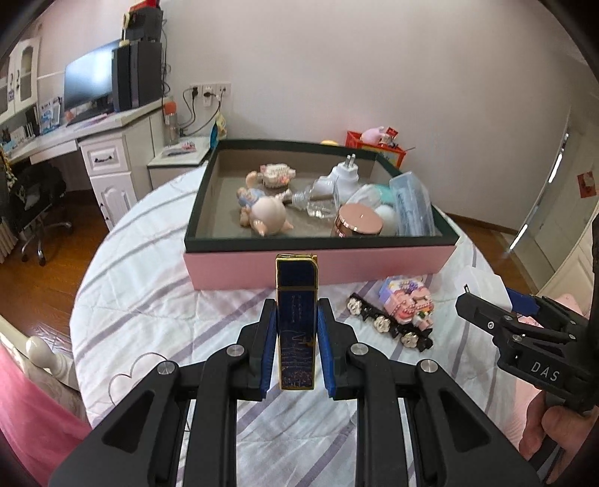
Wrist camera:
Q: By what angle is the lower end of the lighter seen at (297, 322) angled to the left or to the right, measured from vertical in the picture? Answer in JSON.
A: {"direction": "right", "degrees": 1}
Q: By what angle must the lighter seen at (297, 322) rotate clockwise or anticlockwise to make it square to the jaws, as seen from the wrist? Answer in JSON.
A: {"turn": "clockwise", "degrees": 2}
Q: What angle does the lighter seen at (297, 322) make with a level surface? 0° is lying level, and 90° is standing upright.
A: 46°
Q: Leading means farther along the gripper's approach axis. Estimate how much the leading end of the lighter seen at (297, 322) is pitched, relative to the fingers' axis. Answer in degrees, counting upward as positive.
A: 75
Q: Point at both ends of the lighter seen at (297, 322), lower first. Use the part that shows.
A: (298, 390) and (295, 254)
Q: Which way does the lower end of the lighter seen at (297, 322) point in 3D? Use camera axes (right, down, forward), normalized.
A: (0.02, 1.00, 0.00)
